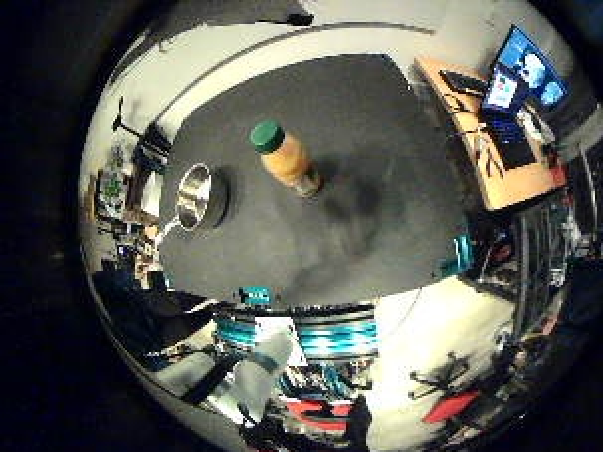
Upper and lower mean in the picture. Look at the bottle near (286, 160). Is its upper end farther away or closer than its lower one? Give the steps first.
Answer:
Ends: upper (256, 125); lower (316, 192)
Axis, lower to upper (right, down, forward): [-0.44, -0.18, -0.88]
Result: Closer.
